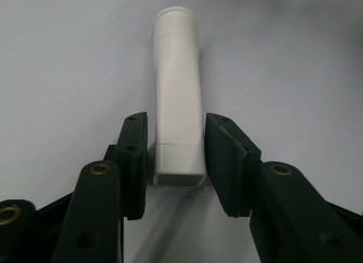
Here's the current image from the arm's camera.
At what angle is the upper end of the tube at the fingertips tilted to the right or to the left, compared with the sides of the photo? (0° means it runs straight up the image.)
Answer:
3 degrees left
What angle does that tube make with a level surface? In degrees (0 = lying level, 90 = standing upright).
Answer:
8 degrees
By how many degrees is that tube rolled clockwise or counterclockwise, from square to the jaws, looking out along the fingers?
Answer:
1 degree CCW
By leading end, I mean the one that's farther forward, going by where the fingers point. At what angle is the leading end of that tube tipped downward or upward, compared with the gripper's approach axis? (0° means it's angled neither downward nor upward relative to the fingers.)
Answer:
51 degrees up
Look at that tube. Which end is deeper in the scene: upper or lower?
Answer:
Upper
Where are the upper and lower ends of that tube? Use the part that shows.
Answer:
172,7 and 182,184
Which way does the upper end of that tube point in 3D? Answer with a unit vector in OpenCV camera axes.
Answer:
(-0.05, -0.93, 0.37)
